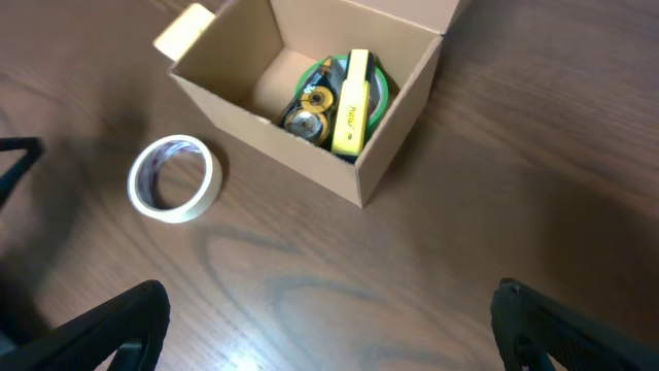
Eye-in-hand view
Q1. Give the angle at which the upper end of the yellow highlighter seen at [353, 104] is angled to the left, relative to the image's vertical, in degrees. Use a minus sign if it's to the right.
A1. -8

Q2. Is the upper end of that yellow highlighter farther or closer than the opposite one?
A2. farther

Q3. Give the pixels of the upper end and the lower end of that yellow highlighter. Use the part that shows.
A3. [361, 49] and [346, 156]

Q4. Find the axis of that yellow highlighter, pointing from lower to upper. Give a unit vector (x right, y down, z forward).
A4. x=0.15, y=-0.95, z=0.26

